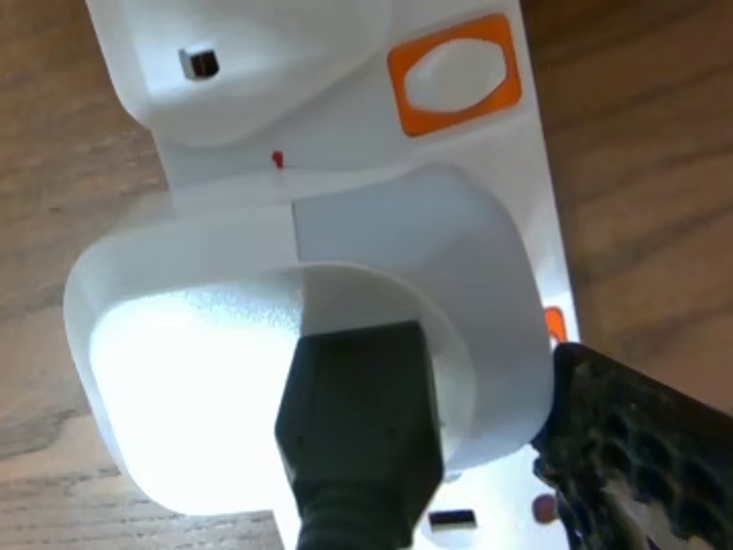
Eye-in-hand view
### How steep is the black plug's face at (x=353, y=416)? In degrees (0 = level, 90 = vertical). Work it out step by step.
Normal (right, down, forward): [-0.15, -0.91, -0.38]
Up: [0.05, 0.41, -0.91]
Result: 88°

